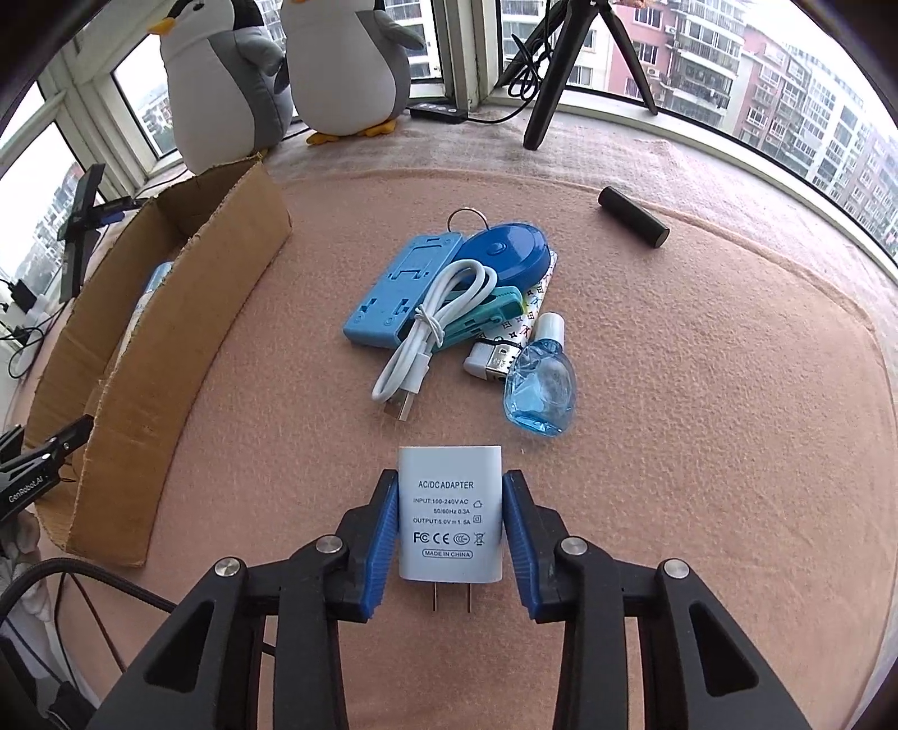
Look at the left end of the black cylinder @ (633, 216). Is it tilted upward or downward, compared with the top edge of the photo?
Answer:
up
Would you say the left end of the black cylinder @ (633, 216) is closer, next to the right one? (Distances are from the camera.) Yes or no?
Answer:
no
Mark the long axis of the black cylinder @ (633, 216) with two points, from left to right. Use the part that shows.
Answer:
(601, 192) and (664, 241)
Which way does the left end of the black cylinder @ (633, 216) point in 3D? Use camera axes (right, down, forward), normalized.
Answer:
x=-0.55, y=-0.72, z=0.42
